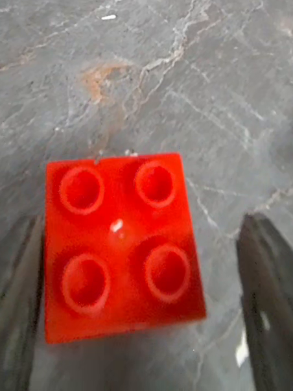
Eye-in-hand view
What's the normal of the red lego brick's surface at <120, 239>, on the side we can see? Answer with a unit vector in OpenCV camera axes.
(0.06, -0.27, -0.96)
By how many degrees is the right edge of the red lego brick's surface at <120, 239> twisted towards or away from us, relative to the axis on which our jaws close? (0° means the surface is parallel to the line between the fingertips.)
3 deg away
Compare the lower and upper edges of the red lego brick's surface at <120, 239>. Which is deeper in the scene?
upper
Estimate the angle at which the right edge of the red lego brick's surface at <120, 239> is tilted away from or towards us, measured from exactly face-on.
0 deg
